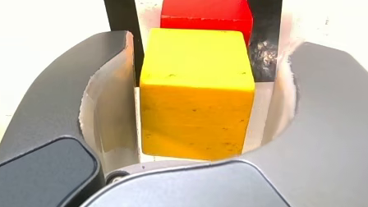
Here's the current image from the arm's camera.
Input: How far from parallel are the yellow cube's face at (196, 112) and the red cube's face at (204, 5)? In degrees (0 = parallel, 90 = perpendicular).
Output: 82°
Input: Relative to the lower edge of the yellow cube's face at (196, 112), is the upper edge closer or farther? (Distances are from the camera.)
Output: Closer
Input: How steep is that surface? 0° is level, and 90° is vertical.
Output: 7°
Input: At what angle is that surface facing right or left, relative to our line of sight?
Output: 0°
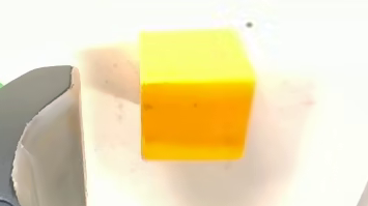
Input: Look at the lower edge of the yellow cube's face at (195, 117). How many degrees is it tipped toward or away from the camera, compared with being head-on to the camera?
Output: 37° away
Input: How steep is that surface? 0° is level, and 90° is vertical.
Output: 1°
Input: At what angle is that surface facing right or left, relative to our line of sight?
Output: 8° right
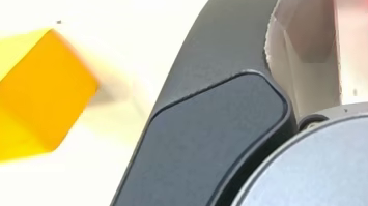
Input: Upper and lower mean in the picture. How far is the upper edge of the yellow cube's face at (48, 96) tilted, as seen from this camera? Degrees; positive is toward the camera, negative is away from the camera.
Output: -3
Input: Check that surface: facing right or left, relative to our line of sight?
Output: Right
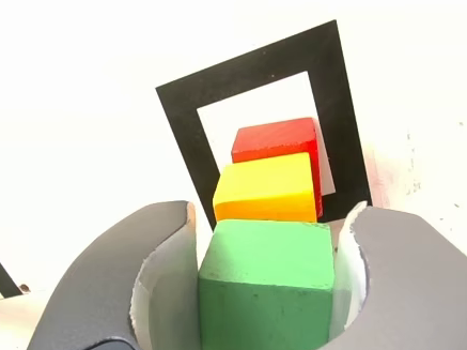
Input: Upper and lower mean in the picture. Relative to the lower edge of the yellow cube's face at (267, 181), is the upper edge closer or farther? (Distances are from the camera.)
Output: Farther
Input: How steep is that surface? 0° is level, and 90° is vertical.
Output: 86°
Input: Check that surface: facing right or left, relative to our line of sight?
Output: Left
